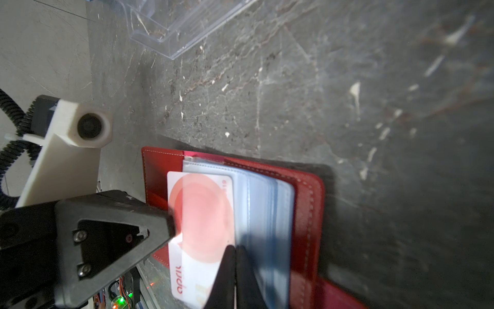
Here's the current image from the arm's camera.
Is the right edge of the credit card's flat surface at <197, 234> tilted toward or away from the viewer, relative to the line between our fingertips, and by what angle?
32° toward
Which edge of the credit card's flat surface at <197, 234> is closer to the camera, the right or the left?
Right
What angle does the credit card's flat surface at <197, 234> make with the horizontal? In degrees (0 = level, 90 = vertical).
14°
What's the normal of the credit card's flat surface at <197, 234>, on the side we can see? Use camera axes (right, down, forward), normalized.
(-0.46, 0.05, -0.88)
